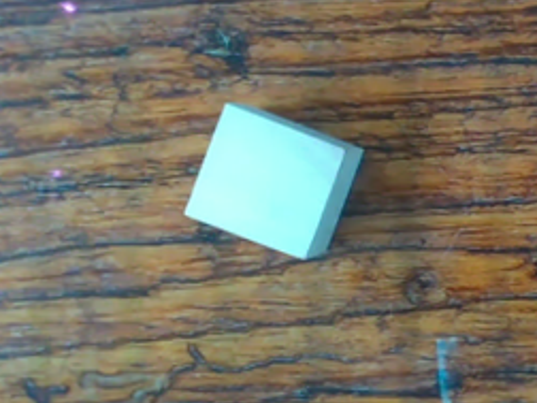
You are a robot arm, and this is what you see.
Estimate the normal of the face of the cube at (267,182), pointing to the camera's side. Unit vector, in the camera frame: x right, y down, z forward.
x=-0.23, y=0.00, z=-0.97
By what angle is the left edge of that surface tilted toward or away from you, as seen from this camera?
Away by 13 degrees.
